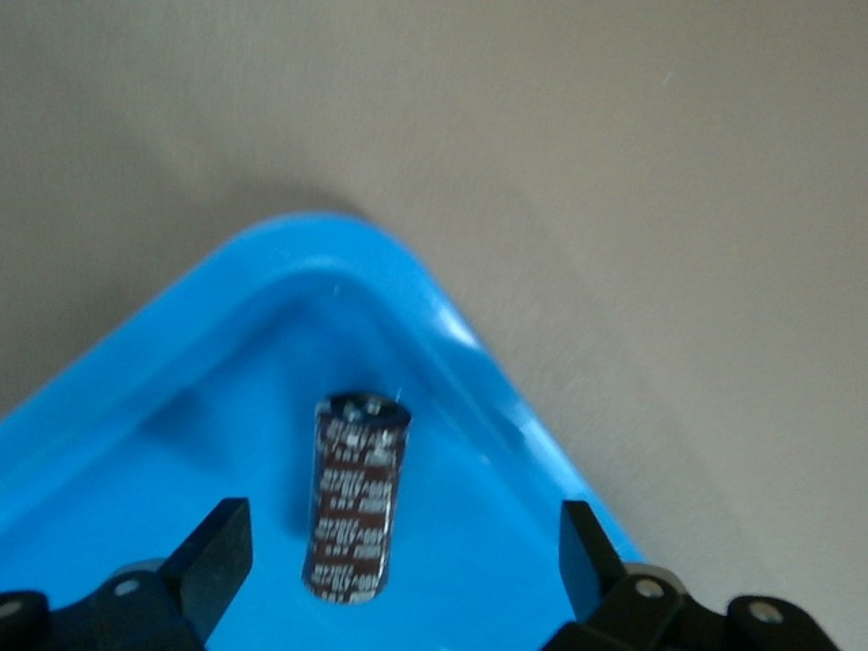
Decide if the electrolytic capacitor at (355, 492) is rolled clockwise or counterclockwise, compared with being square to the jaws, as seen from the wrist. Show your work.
Ends: lower (342, 603); upper (366, 393)
Axis, upper to lower (right, down, forward): (-0.13, 0.98, 0.18)
Fingers: (0.01, -0.08, 1.00)
Result: clockwise

